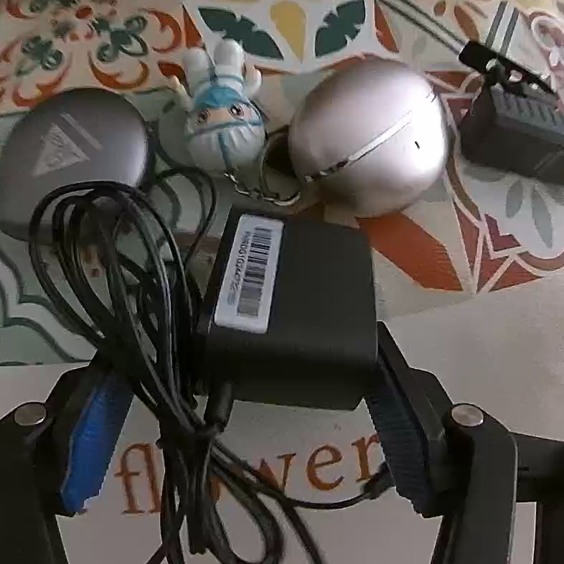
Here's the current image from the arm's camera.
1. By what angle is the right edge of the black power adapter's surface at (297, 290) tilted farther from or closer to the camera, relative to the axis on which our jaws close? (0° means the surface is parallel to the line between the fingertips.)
5° farther from the camera
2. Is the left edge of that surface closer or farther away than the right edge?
closer
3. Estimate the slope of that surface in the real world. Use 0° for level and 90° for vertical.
29°
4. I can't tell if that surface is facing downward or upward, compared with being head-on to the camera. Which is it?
upward
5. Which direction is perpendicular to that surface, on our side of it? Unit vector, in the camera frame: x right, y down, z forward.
[0.16, -0.60, -0.78]
